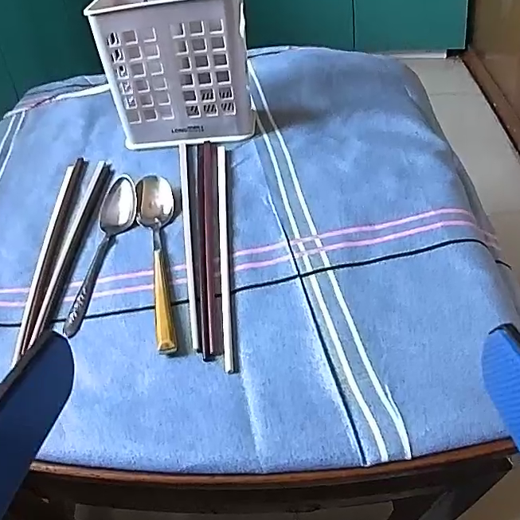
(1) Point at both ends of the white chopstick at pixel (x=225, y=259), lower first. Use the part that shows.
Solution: (x=230, y=373) and (x=222, y=144)
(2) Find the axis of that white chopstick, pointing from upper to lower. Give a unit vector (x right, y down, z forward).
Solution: x=0.07, y=0.77, z=-0.64
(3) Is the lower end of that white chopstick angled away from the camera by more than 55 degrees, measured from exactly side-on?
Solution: no
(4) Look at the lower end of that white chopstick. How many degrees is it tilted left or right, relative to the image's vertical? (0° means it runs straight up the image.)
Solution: right by 2 degrees
